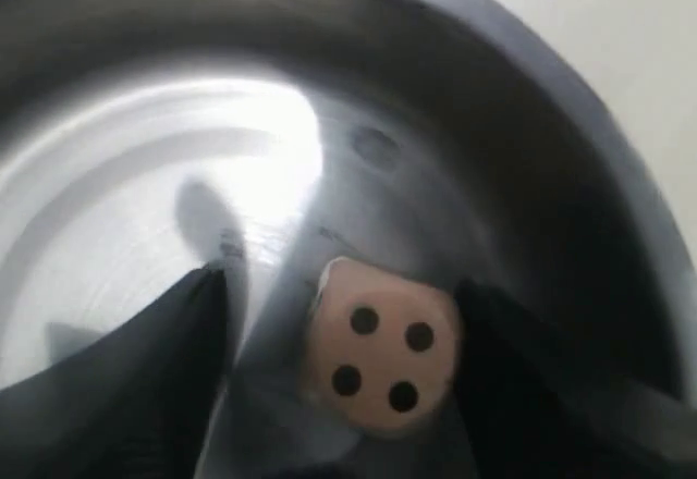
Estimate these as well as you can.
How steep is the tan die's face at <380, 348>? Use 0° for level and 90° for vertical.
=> 5°
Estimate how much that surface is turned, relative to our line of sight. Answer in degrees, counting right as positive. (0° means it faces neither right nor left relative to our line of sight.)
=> 10
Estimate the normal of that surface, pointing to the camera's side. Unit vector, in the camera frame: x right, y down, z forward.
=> (0.11, -0.04, -0.99)
